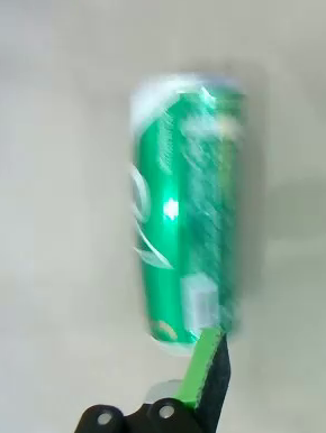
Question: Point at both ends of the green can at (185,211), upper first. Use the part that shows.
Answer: (190,74) and (191,348)

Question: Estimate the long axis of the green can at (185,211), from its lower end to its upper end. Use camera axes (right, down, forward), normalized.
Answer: [-0.03, -0.97, -0.24]

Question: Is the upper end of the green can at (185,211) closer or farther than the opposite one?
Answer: closer

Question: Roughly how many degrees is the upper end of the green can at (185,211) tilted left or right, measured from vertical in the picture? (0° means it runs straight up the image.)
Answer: 0°

